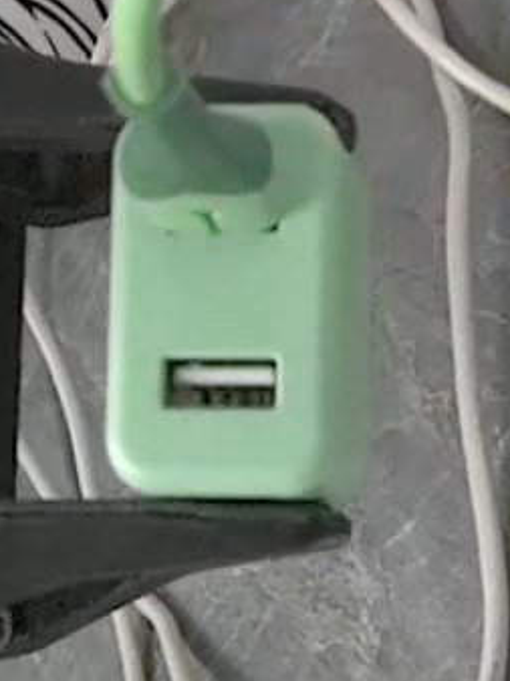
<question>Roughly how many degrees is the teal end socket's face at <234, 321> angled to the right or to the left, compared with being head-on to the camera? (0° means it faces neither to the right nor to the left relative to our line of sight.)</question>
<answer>left by 10°</answer>
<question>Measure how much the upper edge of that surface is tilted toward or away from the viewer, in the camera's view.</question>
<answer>away by 3°</answer>
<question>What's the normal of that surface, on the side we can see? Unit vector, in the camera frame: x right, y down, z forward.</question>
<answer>(-0.17, -0.04, -0.99)</answer>
